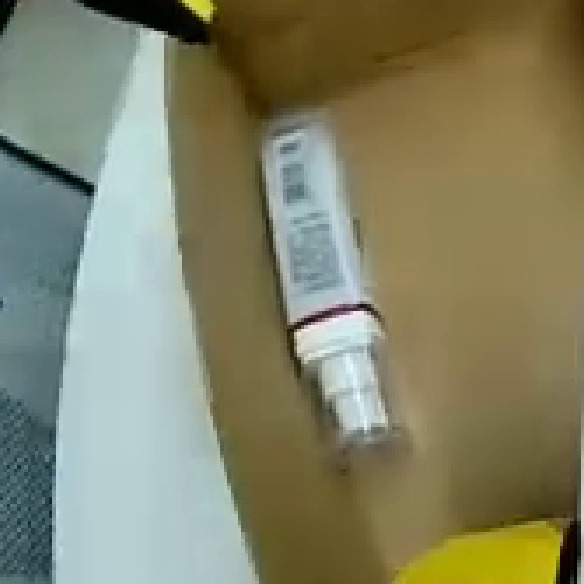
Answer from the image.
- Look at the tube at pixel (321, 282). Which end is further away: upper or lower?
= Upper
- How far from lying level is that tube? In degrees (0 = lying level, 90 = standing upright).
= 4 degrees
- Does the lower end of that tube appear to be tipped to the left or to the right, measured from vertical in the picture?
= Right
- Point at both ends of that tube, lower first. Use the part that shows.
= (368, 446) and (287, 115)
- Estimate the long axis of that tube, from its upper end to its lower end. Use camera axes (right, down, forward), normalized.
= [0.20, 0.90, -0.38]
